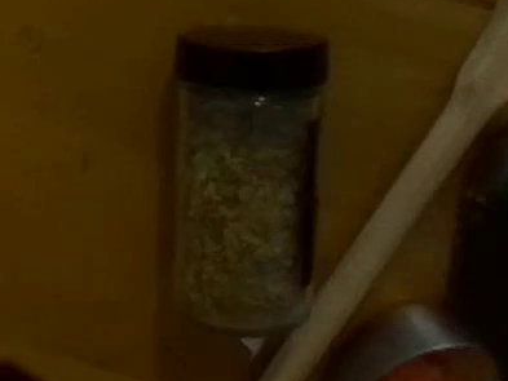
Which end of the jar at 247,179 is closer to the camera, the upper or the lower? The upper end
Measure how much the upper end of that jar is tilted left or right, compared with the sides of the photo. Right by 4 degrees
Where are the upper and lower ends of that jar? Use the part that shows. 258,27 and 235,333
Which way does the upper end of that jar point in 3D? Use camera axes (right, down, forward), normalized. [0.08, -0.94, -0.34]
